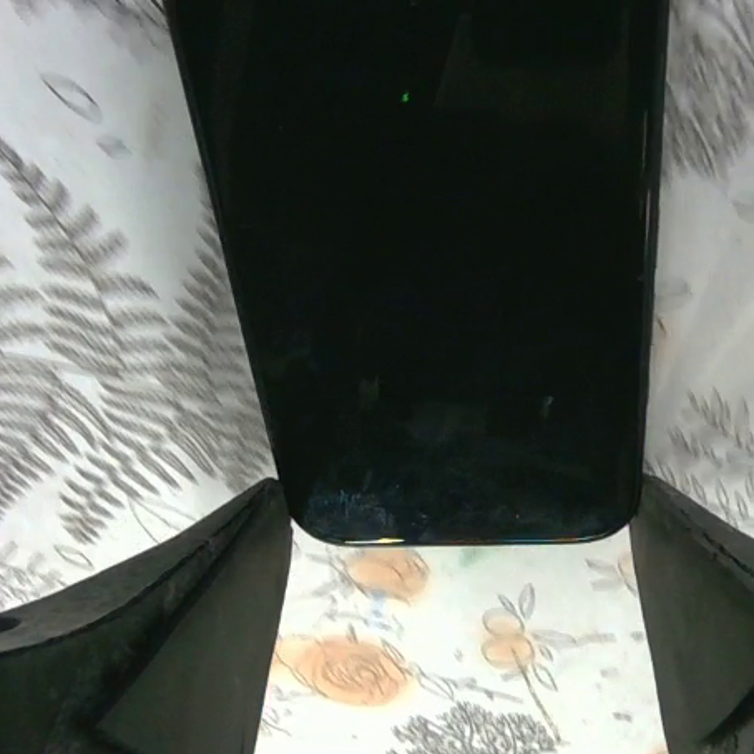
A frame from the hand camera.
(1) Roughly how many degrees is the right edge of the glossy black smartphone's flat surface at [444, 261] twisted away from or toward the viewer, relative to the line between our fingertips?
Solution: toward by 3°
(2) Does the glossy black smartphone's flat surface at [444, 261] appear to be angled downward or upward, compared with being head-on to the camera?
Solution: down
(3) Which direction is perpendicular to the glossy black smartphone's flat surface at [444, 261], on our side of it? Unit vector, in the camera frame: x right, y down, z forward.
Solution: (-0.16, 0.42, -0.89)
